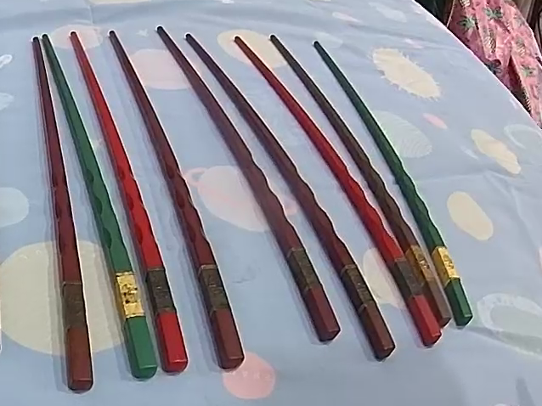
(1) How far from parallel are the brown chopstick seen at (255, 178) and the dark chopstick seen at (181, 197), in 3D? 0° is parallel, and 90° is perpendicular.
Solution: 2°
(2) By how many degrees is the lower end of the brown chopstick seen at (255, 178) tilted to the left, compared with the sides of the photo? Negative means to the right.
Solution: -29
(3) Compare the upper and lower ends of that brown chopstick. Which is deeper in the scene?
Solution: the upper end
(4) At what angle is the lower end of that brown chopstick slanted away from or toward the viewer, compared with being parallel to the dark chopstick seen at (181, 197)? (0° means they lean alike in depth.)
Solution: 1° away from the viewer
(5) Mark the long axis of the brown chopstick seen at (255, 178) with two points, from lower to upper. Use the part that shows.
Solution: (331, 339) and (158, 28)
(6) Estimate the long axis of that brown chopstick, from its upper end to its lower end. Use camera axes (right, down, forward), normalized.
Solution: [0.38, 0.68, -0.63]
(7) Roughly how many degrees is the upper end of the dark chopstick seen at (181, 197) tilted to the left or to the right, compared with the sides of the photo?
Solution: 20° to the left
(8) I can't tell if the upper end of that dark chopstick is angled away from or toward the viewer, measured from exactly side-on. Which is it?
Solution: away from the viewer
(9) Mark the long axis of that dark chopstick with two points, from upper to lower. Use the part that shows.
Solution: (110, 32) and (234, 368)
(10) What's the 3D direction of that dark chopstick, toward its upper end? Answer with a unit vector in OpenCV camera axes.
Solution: [-0.36, -0.68, 0.64]
